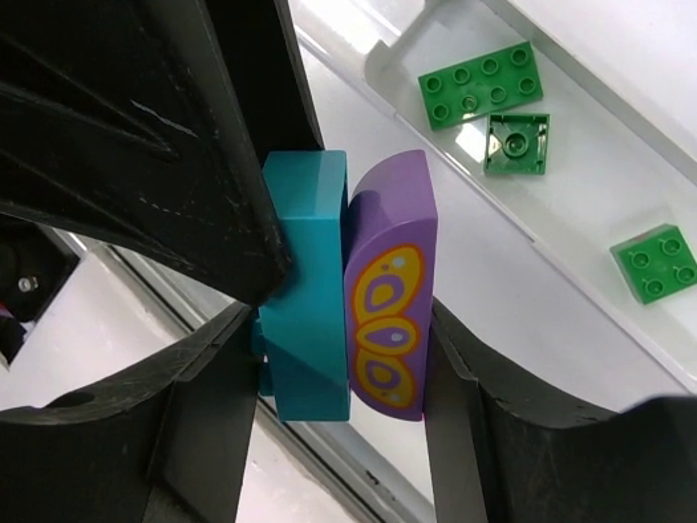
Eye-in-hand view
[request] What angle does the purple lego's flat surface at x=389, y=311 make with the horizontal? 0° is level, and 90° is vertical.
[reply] 27 deg.
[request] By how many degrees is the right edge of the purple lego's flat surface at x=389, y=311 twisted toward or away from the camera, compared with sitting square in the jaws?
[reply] Toward the camera by 2 deg.
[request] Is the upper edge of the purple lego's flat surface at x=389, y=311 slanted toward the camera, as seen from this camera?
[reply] Yes.
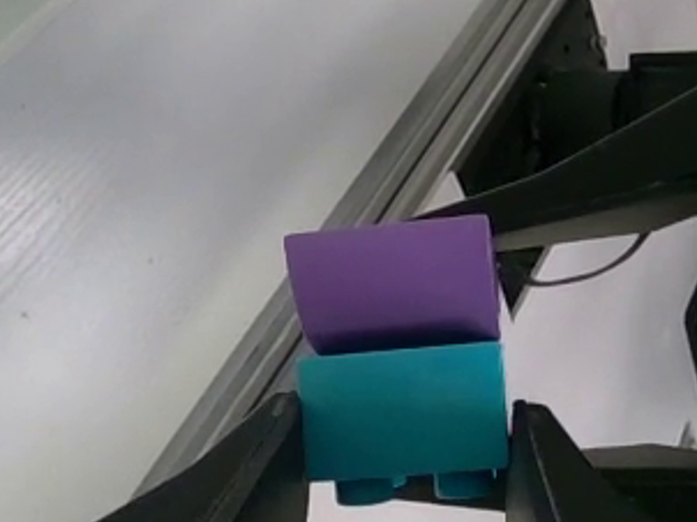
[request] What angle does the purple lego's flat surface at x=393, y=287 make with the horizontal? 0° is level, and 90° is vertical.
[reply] 57 deg.
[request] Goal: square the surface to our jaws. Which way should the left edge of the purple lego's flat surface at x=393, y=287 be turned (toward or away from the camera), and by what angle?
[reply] Turn it toward the camera by 1 deg.
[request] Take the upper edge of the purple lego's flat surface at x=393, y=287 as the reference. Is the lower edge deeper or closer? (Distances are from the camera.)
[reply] Deeper.
